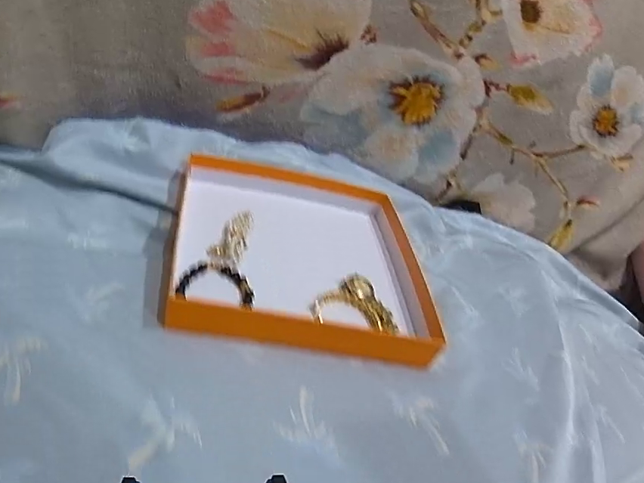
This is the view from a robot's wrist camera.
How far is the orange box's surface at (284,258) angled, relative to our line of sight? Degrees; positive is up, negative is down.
52
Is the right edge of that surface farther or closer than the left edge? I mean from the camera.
farther
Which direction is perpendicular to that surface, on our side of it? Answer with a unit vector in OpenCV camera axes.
(0.32, -0.77, -0.54)
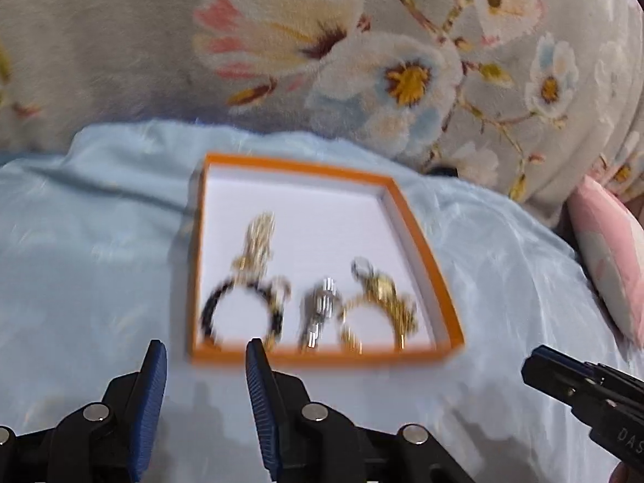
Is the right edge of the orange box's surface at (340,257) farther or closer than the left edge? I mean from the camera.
farther
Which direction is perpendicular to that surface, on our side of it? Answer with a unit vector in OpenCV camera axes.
(0.31, -0.69, -0.66)
